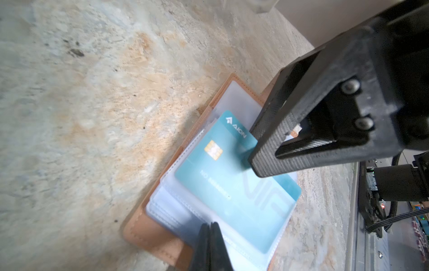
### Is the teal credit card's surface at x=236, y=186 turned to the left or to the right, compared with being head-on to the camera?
to the right

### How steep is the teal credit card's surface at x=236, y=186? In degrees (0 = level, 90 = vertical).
18°

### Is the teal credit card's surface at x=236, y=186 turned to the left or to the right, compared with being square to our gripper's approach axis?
to the right

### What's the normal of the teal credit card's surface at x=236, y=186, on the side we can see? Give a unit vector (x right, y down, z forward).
x=0.36, y=-0.14, z=-0.92

